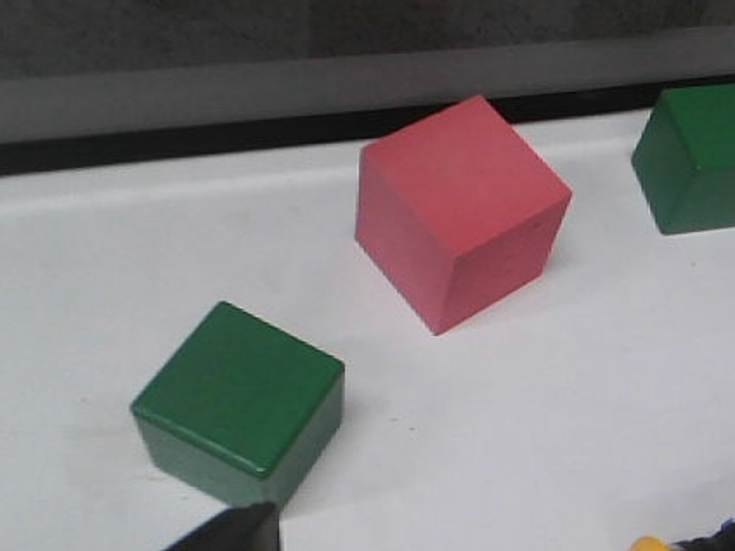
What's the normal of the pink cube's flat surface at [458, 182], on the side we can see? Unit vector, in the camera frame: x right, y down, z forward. x=0.03, y=-0.55, z=-0.84
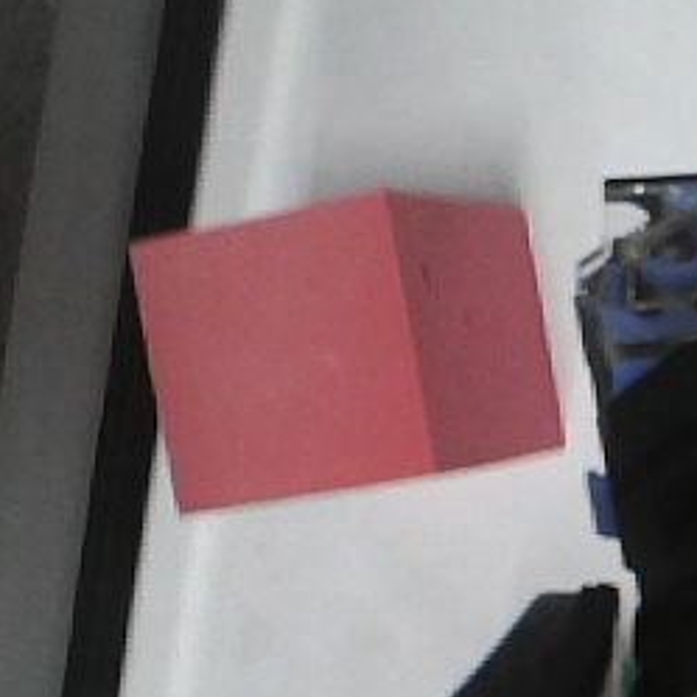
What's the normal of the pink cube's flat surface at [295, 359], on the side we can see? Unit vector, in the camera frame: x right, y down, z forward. x=-0.56, y=0.04, z=-0.82
